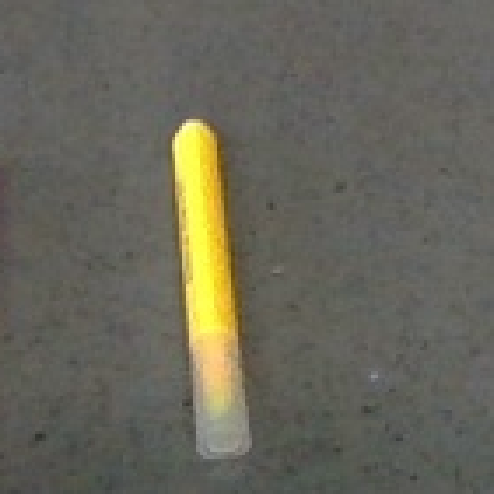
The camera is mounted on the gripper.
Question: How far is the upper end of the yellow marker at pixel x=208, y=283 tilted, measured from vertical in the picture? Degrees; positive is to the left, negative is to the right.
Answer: 5

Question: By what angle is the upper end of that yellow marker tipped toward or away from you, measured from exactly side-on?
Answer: 42 degrees away

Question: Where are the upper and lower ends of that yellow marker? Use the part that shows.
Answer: x=195, y=120 and x=223, y=457

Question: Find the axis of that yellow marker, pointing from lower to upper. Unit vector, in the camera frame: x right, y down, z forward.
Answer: (-0.09, -0.73, 0.68)

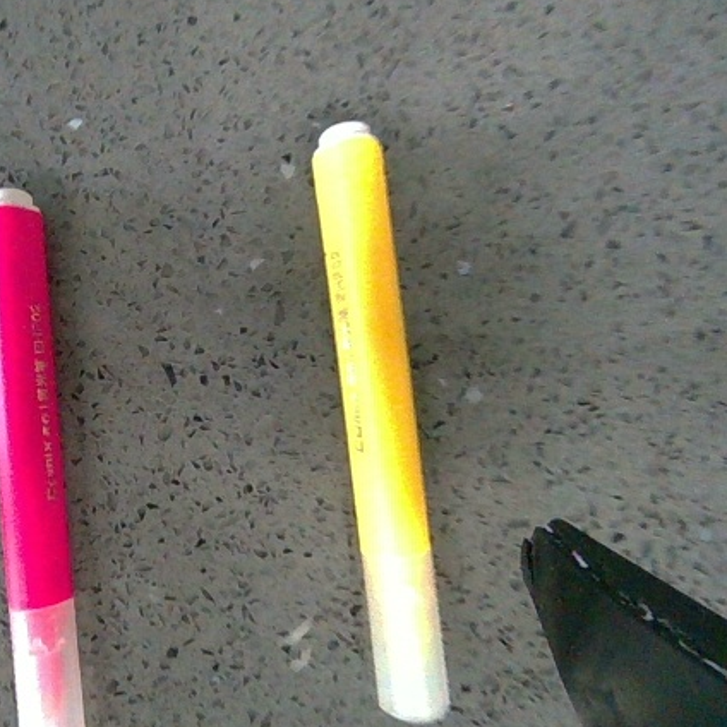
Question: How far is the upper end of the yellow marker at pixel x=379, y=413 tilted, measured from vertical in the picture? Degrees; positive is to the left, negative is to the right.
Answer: 6

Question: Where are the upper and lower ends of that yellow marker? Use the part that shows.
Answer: x=346, y=122 and x=411, y=721

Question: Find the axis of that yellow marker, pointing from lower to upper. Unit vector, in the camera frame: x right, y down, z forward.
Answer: (-0.11, -0.99, 0.05)

